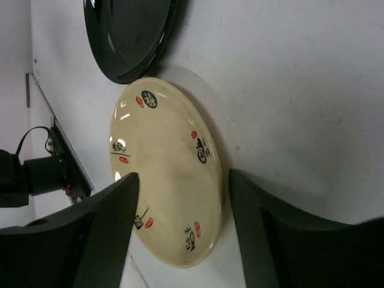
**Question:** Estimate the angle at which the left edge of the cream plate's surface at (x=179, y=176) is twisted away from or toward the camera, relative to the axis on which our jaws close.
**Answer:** away by 47 deg

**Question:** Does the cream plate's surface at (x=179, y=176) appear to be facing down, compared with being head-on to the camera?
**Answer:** yes

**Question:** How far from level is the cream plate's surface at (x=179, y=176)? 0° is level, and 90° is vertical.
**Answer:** 0 deg

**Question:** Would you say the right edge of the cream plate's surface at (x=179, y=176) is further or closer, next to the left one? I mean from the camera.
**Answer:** closer

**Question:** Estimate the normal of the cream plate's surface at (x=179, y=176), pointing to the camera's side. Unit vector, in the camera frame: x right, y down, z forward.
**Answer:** x=-0.74, y=0.14, z=-0.66

